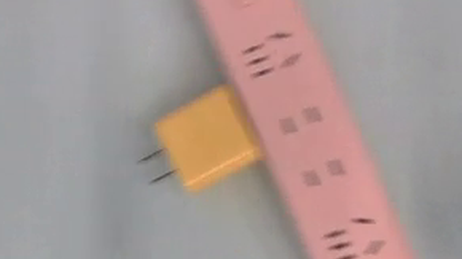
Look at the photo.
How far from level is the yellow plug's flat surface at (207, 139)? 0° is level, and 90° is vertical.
1 degree
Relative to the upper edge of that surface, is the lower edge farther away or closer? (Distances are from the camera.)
closer
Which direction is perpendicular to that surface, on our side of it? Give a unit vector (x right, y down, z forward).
x=-0.09, y=-0.18, z=-0.98
